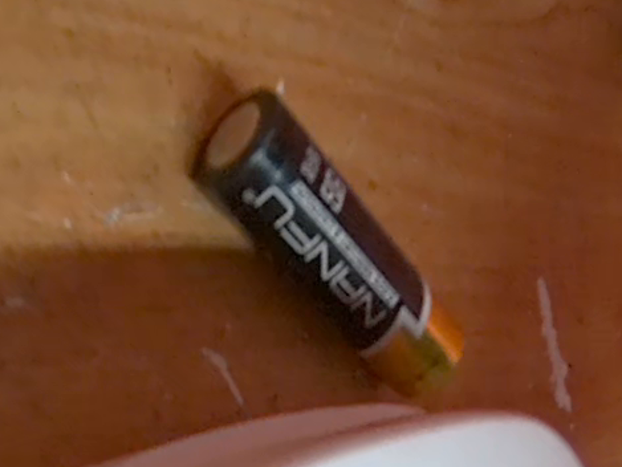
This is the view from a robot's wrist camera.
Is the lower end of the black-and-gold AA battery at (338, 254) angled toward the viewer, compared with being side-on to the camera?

No

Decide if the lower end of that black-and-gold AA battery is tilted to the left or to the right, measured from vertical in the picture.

Right

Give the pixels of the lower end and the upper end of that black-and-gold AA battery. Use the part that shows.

(443, 385) and (225, 114)

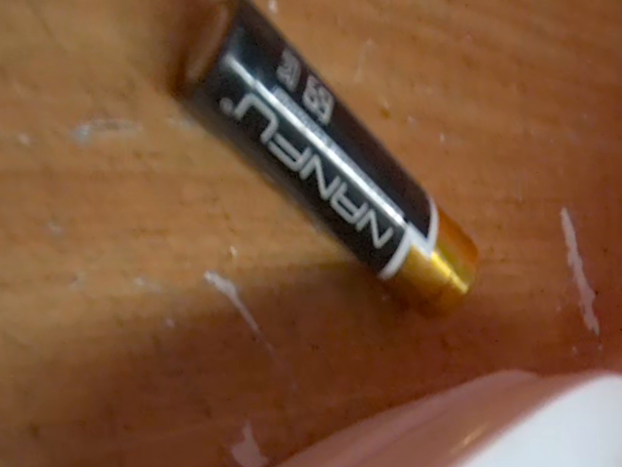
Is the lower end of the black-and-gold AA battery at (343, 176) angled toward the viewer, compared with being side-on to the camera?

No

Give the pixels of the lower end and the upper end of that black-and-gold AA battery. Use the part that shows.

(463, 296) and (201, 34)

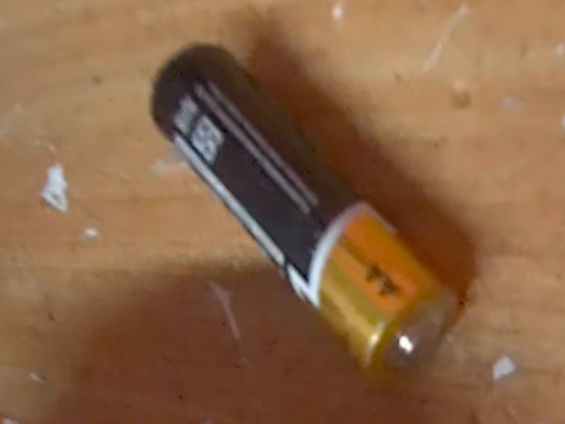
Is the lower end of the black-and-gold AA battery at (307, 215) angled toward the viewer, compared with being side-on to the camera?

Yes

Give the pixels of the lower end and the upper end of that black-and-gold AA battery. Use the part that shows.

(426, 355) and (172, 57)

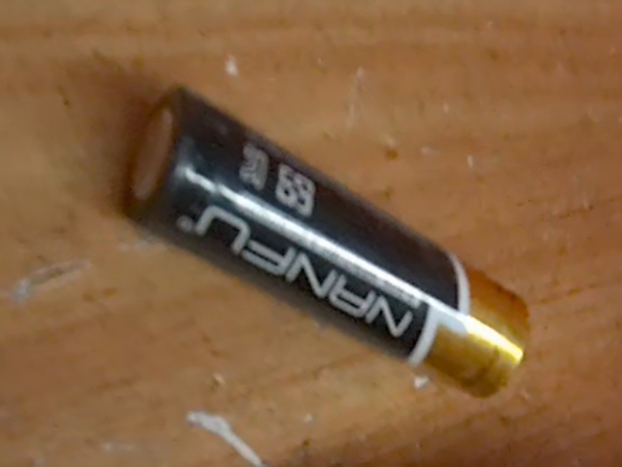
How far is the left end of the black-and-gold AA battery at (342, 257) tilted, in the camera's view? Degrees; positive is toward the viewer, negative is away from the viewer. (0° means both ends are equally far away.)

25

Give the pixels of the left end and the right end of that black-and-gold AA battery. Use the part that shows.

(143, 138) and (519, 361)

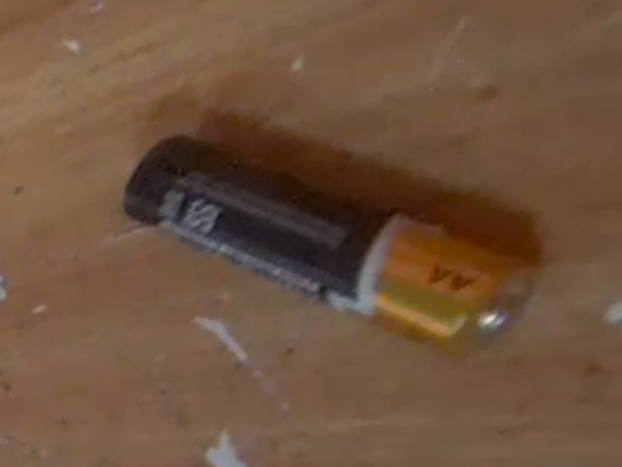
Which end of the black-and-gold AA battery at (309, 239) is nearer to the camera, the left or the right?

Right

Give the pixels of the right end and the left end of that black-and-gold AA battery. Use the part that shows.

(513, 319) and (134, 170)

